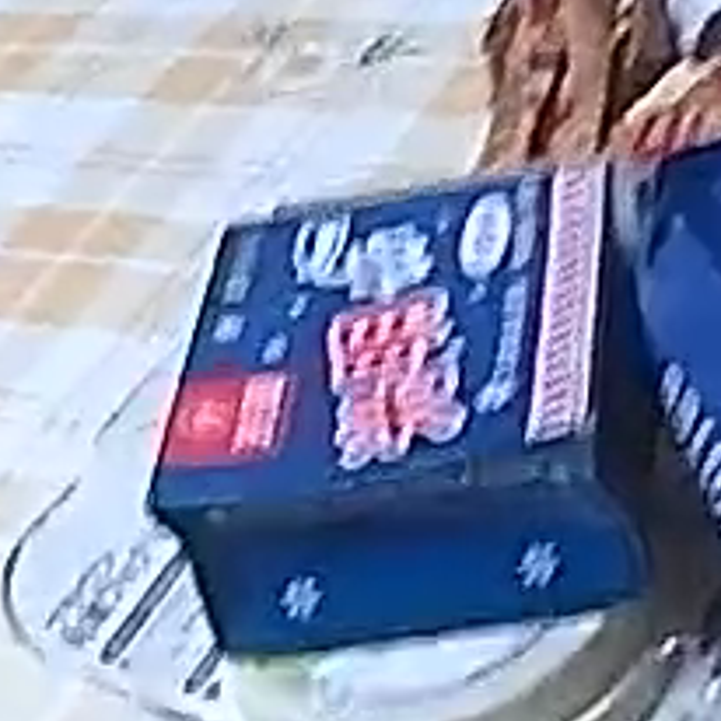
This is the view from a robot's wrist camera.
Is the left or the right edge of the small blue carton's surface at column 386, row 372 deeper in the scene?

The left edge

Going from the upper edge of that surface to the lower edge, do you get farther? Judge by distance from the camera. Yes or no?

No

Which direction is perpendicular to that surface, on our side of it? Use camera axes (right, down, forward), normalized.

[-0.29, -0.77, -0.57]

